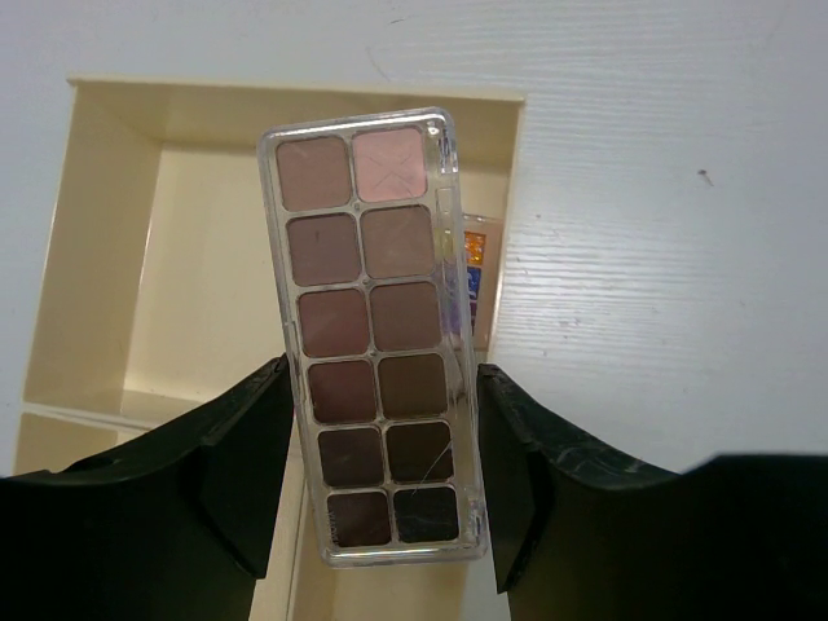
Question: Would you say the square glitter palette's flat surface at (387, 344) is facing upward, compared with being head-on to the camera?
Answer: No

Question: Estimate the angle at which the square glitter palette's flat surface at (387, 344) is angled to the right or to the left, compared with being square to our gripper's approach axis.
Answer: Left by 3°

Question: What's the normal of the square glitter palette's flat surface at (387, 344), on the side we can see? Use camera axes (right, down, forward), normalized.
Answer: [-0.03, 0.17, -0.98]

